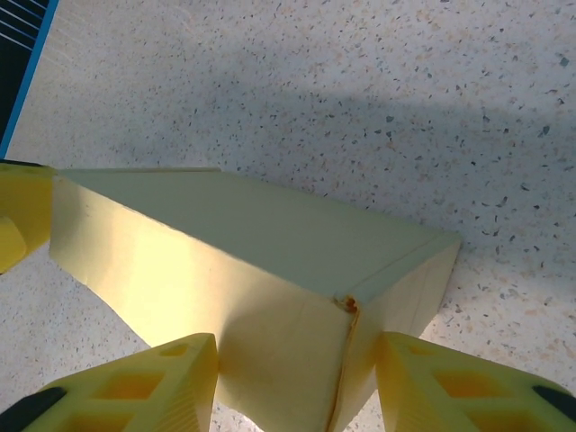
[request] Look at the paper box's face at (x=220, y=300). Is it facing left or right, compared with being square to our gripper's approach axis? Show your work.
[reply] Normal (right, down, forward): (-0.59, 0.04, -0.81)
Fingers: (0.01, -0.43, 0.90)
Result: left
